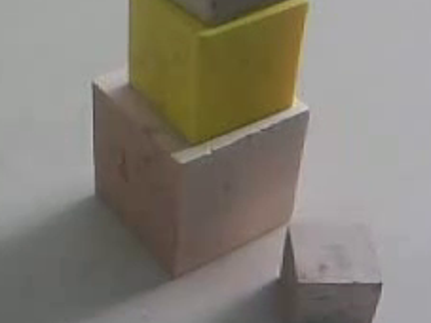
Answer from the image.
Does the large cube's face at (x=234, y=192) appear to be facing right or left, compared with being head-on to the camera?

right

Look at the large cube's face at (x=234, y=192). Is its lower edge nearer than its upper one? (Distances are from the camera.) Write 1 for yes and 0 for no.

0

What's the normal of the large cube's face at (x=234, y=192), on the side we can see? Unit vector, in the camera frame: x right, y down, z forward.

(0.60, 0.55, -0.58)

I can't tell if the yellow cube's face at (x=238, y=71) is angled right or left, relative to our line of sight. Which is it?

right

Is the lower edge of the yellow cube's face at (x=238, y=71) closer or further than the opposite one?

further

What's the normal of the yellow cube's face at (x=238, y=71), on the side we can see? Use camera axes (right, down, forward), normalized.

(0.57, 0.56, -0.60)

